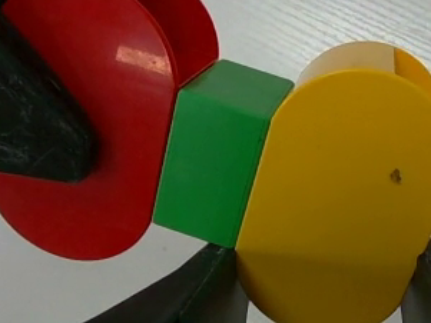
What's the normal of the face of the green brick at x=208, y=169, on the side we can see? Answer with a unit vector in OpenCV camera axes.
[-0.26, 0.33, -0.91]
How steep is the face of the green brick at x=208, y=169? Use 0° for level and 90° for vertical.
32°
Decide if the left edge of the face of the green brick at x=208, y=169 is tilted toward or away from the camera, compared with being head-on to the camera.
away
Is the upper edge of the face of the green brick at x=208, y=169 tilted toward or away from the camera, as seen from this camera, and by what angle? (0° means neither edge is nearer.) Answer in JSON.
{"direction": "toward", "degrees": 21}
